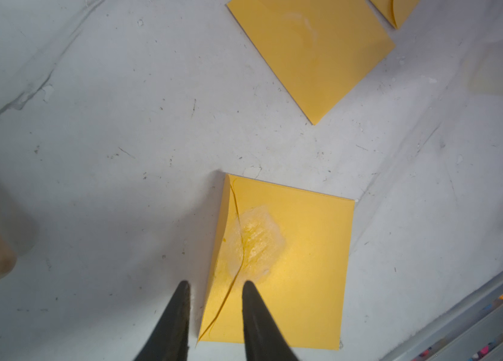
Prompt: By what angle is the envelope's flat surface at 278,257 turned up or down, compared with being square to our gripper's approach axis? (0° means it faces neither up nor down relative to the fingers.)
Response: 29 degrees up.

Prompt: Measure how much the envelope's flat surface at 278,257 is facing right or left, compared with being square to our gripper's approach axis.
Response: 12 degrees right.

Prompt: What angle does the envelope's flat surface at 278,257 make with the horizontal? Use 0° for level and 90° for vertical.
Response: 1 degree.

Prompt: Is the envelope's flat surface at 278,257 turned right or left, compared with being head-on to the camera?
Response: Right.

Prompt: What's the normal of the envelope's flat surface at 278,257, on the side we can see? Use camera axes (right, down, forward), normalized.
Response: x=0.34, y=-0.02, z=-0.94

